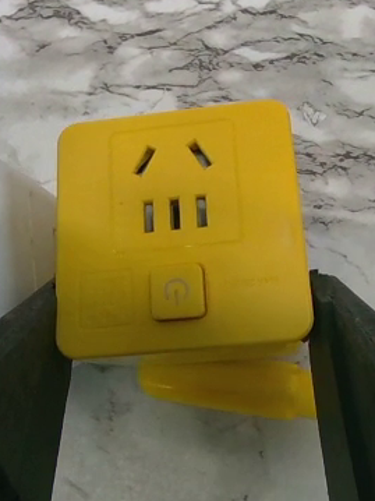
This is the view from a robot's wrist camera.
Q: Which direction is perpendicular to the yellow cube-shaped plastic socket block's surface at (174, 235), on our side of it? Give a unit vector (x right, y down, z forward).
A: [-0.18, -0.23, -0.96]
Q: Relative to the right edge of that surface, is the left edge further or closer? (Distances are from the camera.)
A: further
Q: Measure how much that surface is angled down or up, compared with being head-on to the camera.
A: 15° up
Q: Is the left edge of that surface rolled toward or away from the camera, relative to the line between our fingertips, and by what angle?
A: 6° away from the camera
